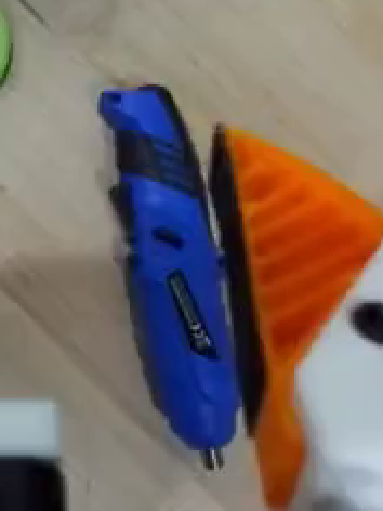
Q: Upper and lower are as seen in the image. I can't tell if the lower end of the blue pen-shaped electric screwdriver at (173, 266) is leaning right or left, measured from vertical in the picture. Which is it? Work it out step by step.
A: Ends: lower (208, 469); upper (141, 84)
Result: Right
